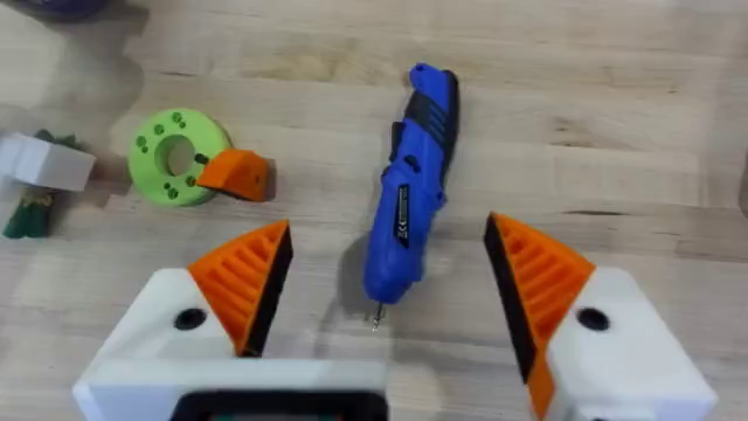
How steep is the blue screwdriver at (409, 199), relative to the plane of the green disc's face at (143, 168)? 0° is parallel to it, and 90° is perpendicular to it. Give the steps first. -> Ends: lower (375, 329); upper (444, 67)
Axis, upper to lower (right, down, forward): [-0.26, 0.96, -0.13]
Other normal: [-0.07, -0.10, -0.99]
Result: 3 degrees
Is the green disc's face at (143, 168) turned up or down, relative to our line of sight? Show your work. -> Normal (right, down, forward): [-0.07, -0.10, -0.99]
Result: up
